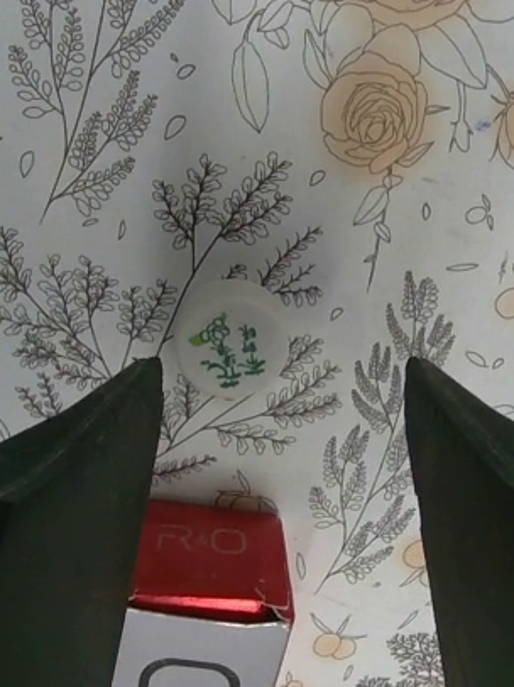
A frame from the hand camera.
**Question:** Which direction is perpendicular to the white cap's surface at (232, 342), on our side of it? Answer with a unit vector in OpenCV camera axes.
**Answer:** [0.04, 0.44, -0.90]

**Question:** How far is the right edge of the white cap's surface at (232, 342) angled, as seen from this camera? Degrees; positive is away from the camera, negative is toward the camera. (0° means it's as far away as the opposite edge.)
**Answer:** 0

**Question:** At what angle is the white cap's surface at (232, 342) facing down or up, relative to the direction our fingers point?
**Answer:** up by 29°

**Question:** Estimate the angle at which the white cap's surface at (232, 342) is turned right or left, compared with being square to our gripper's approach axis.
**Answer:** right by 6°

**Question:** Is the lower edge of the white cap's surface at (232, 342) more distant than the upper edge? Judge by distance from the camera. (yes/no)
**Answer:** yes

